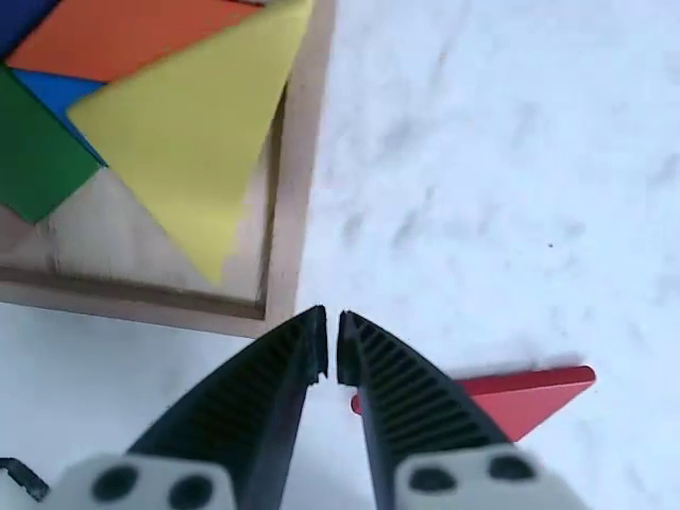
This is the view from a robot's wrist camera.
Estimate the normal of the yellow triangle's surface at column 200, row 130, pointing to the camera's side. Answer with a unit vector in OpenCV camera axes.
[0.01, 0.57, -0.82]
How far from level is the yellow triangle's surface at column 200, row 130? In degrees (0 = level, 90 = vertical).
3 deg
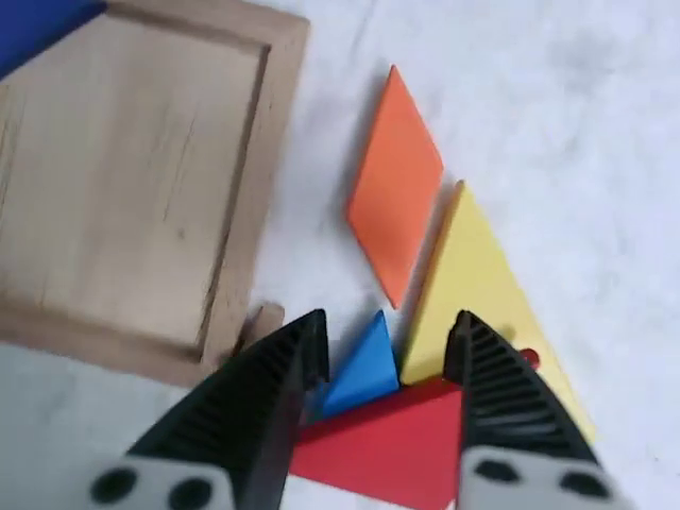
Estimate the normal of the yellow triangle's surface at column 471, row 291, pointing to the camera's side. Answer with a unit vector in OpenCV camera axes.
[0.02, 0.07, -1.00]
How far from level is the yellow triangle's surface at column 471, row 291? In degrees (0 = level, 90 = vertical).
4 deg
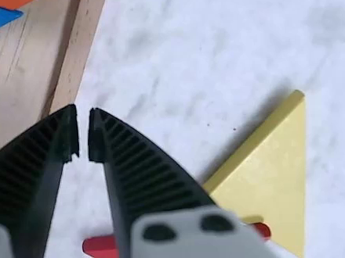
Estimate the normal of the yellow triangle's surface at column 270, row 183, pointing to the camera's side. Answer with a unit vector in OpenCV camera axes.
[0.20, 0.44, -0.88]
